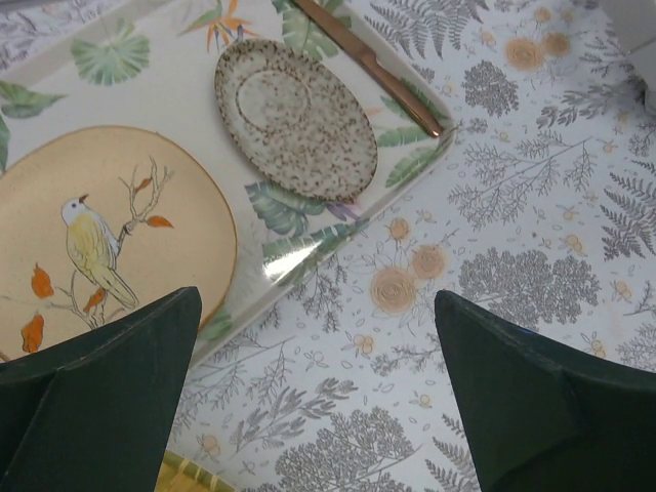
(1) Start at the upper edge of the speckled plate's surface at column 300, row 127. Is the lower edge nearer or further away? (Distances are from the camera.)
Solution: nearer
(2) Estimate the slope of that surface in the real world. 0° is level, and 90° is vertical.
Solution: 1°
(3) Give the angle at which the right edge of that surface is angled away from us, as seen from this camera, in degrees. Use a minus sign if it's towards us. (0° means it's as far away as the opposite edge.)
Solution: 4
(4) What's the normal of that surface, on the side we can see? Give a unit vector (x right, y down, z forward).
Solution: x=0.12, y=-0.24, z=-0.96
